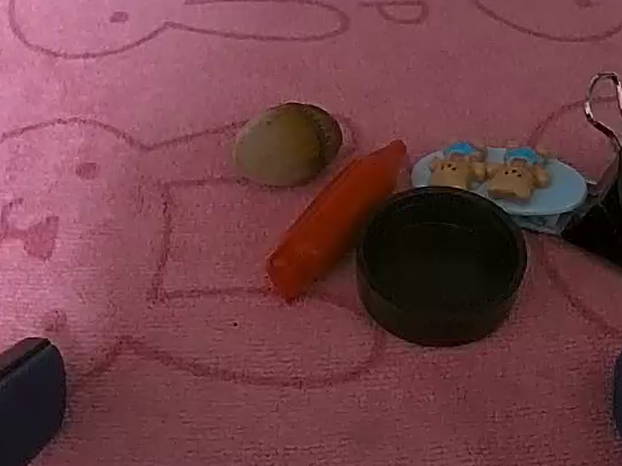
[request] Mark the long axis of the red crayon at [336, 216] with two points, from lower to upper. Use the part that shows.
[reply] [271, 292] and [400, 139]
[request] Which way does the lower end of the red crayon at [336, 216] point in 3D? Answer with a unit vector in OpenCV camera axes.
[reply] x=-0.57, y=0.67, z=-0.48
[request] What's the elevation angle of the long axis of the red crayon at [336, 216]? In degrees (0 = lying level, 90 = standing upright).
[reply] 4°
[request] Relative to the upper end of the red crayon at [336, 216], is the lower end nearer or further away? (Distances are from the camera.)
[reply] nearer
